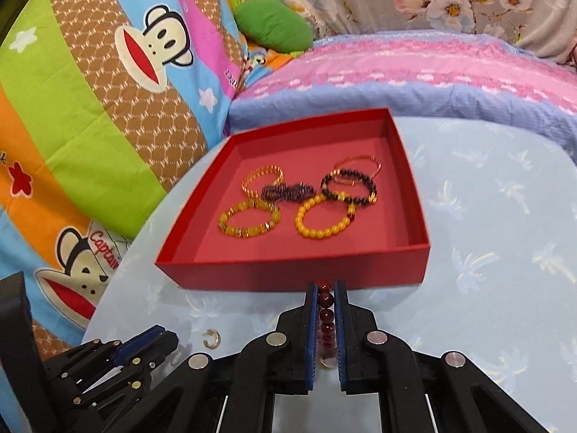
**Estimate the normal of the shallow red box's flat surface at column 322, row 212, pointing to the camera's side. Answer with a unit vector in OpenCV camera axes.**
(-0.31, -0.68, -0.66)

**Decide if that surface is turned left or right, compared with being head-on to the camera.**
left

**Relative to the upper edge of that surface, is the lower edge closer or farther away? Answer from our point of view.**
closer

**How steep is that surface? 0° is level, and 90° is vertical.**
0°

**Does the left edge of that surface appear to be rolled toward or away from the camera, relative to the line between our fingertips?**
away from the camera

